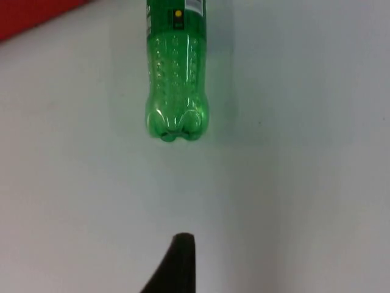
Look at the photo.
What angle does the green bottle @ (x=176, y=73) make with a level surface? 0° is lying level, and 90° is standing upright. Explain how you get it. Ends: lower (x=176, y=141); upper (x=176, y=0)
Axis, upper to lower (right, down, forward): (0.00, 0.99, -0.11)
Up: (-0.05, -0.22, -0.98)
Result: 6 degrees.
